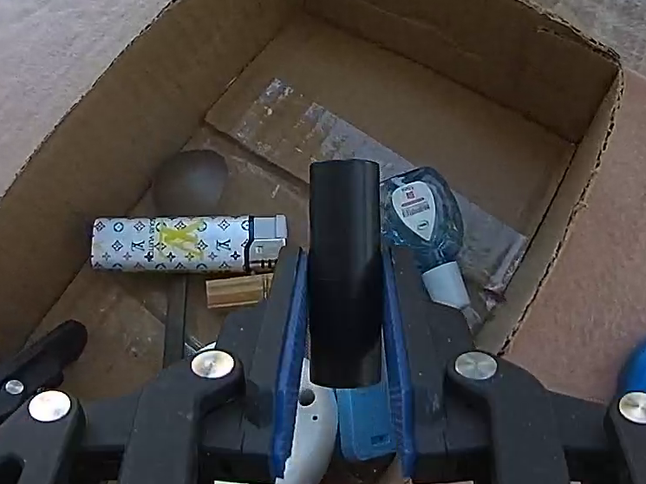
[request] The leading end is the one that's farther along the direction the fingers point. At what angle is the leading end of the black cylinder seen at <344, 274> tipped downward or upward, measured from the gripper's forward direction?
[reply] up by 63 deg
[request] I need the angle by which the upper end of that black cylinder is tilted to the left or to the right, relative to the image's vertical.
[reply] right by 1 deg
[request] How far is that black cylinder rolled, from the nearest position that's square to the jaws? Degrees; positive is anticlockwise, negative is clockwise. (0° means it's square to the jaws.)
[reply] 0
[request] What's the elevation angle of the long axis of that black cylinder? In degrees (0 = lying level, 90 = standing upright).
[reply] 17 deg
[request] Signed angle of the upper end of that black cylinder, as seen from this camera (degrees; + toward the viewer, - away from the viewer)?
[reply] 4
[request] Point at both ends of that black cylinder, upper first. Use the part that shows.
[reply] <345, 160> and <343, 388>
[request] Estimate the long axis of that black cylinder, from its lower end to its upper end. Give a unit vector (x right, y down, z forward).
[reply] (0.01, -1.00, -0.01)
